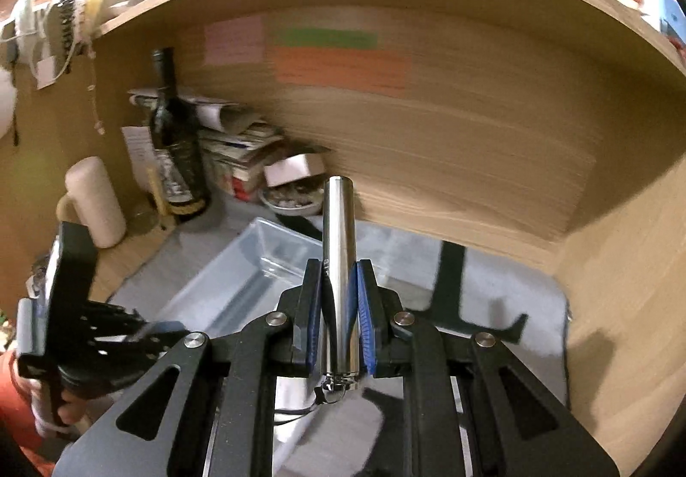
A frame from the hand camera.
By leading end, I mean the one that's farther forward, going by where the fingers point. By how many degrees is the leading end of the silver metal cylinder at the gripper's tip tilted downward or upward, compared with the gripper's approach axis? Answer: 40° upward.
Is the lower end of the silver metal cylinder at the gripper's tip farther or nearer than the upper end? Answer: Nearer.
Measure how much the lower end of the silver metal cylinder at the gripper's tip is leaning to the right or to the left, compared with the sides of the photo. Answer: 2° to the right.
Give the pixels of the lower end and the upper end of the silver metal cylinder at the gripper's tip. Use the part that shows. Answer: x=343, y=390 and x=336, y=176
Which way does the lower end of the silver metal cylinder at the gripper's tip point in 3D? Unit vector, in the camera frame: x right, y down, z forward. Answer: (0.04, 0.89, -0.46)
